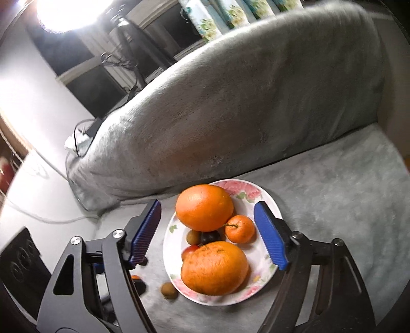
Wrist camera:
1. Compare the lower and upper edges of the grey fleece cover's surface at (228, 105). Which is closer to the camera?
the upper edge
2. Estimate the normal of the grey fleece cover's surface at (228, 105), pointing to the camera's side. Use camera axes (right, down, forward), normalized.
[-0.07, 0.71, -0.70]
